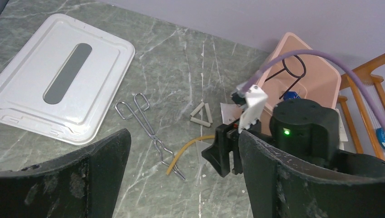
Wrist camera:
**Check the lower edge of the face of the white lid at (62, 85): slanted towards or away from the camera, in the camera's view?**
Towards.

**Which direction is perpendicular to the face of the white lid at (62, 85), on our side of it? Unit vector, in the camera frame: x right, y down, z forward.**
[0.34, -0.36, -0.87]

